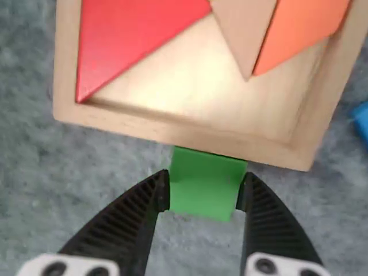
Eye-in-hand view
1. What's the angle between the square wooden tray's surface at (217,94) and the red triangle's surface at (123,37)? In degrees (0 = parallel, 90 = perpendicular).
0°.
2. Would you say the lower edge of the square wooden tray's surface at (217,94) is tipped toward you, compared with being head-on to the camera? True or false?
False.
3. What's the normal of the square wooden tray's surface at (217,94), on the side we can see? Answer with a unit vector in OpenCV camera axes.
(-0.04, 0.33, -0.94)
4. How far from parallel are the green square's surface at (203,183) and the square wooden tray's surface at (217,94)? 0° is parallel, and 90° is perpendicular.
3°.
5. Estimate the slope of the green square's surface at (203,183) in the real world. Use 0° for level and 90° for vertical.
3°.
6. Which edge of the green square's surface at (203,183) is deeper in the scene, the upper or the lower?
The lower edge.
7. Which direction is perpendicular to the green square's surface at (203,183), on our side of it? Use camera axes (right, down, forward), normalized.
(-0.08, 0.36, -0.93)
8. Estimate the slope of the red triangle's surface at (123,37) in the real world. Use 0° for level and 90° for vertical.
1°.
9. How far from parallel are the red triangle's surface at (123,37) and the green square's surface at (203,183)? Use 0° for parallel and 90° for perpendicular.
3°.
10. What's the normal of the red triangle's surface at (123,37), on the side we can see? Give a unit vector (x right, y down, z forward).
(-0.04, 0.34, -0.94)
